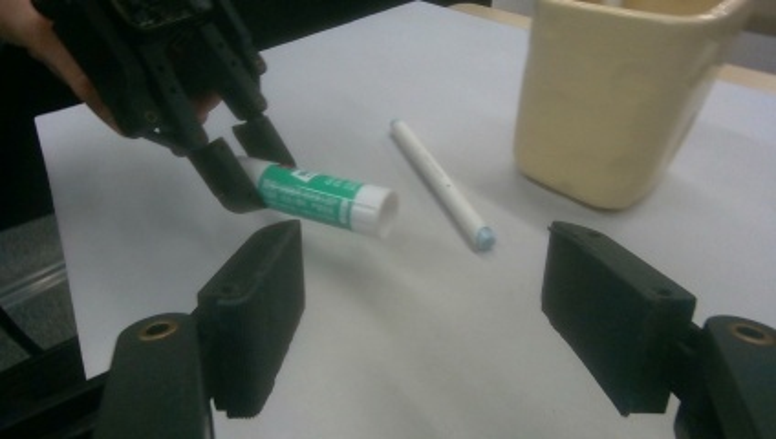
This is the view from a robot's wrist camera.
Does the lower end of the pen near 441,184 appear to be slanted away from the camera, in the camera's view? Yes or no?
No.

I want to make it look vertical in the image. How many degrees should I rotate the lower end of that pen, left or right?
Turn it 37 degrees left.

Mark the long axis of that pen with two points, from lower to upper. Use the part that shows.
489,248 and 393,121

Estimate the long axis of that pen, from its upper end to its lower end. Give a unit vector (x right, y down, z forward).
x=0.34, y=0.63, z=-0.70

